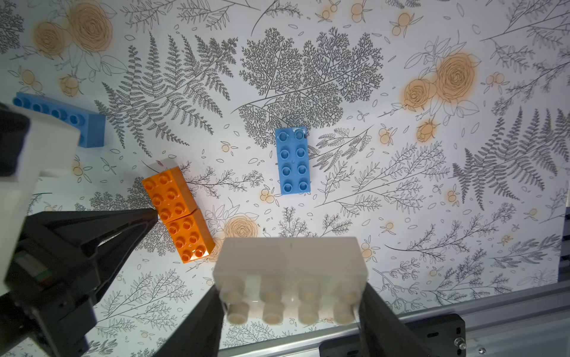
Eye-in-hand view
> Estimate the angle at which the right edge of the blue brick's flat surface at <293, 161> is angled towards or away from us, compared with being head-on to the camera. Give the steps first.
Normal (right, down, forward): [-0.01, 0.22, -0.98]
Result: 2 degrees away
